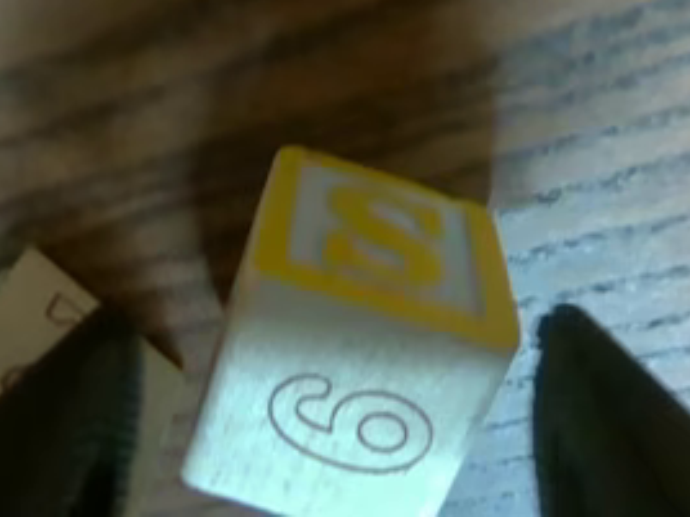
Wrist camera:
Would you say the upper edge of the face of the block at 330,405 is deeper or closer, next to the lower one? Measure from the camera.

closer

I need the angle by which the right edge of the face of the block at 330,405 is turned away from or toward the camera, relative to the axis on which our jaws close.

toward the camera by 4°

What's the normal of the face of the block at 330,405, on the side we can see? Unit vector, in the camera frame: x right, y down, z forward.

x=-0.06, y=0.53, z=-0.84

